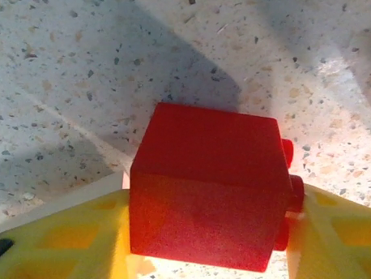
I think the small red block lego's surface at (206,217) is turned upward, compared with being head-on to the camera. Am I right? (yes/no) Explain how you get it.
Normal (right, down, forward): x=-0.14, y=0.55, z=-0.82
Result: No
